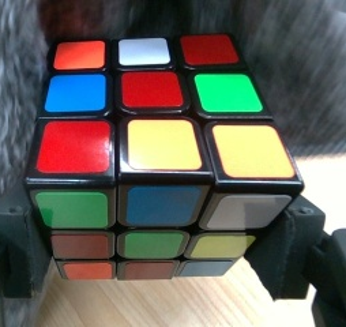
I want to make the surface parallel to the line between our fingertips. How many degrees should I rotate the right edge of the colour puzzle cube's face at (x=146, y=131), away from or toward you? turn it away from me by 1°
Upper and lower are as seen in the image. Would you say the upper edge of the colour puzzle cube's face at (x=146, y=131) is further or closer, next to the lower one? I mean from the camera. further
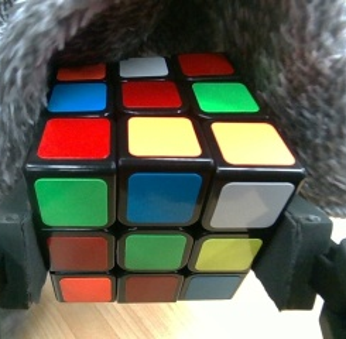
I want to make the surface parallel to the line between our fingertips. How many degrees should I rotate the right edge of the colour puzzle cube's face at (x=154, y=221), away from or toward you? turn it toward me by 1°
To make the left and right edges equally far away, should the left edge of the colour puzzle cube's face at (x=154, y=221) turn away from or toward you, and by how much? turn it away from me by 8°
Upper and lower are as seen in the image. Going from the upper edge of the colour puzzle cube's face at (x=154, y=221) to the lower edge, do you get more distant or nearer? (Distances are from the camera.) more distant
